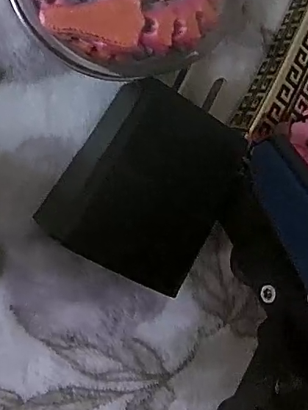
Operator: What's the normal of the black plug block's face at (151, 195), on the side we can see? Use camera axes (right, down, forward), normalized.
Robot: [0.42, 0.14, -0.90]
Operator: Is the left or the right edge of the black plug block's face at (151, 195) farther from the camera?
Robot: The right edge.
